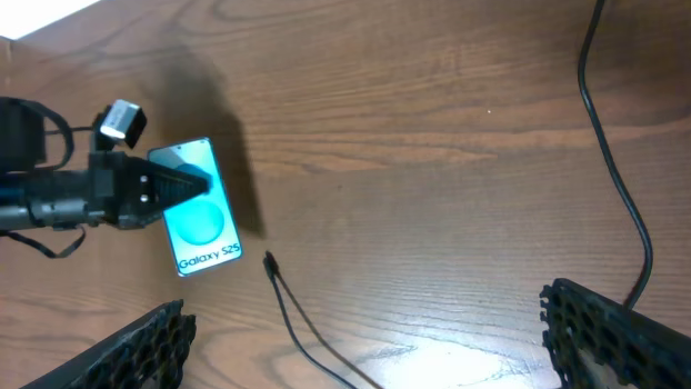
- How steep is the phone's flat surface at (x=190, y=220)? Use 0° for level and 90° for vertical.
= 43 degrees
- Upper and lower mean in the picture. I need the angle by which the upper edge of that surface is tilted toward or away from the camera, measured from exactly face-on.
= 8 degrees away
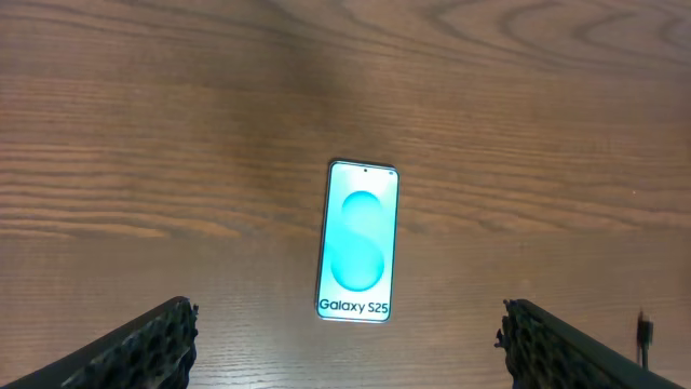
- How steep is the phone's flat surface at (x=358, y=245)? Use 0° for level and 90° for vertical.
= 2 degrees
